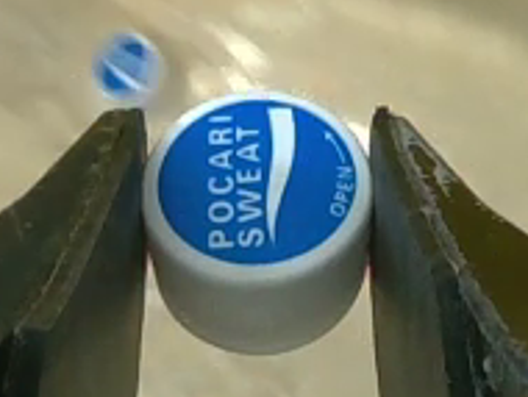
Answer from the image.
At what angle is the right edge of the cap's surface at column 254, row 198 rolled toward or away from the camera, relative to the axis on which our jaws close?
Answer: Toward the camera by 2 deg
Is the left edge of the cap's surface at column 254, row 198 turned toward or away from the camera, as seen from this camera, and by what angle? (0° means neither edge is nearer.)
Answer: Away from the camera by 3 deg
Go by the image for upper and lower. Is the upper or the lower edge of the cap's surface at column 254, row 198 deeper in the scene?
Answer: The upper edge
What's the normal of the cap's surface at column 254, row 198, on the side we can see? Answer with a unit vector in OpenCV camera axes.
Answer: [-0.04, -0.55, -0.83]
